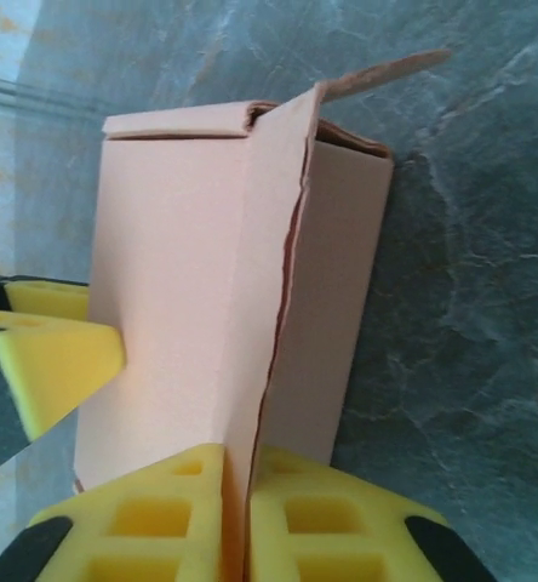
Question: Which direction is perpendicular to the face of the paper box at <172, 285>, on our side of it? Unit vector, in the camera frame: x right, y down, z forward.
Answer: x=-0.78, y=-0.01, z=-0.62

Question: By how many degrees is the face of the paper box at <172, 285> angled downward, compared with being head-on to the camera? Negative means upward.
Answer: -3

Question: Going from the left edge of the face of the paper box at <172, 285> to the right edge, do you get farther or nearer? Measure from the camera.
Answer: Nearer.

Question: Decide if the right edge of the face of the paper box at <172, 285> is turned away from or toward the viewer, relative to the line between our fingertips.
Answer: Toward.

